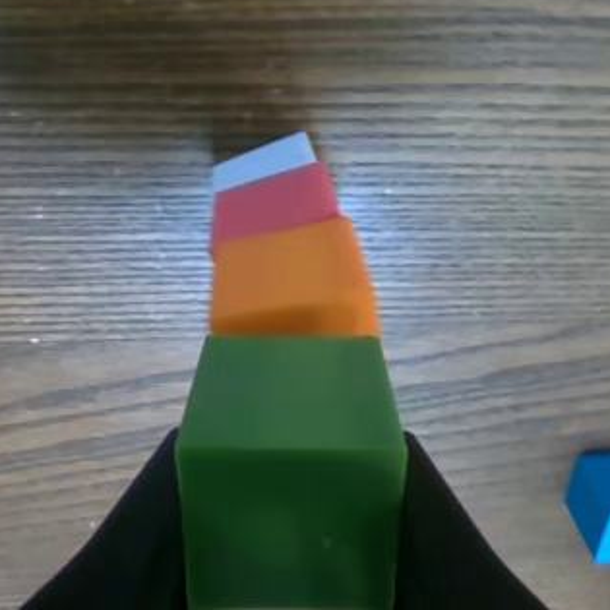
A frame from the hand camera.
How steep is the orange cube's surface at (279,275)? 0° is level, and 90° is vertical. 84°
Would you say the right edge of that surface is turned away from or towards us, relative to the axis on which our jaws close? Towards us
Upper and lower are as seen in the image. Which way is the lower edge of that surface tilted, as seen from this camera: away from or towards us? Towards us
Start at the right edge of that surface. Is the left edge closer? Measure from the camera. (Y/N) N
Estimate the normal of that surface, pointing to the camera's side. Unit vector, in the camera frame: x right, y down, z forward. x=-0.20, y=-0.75, z=-0.63
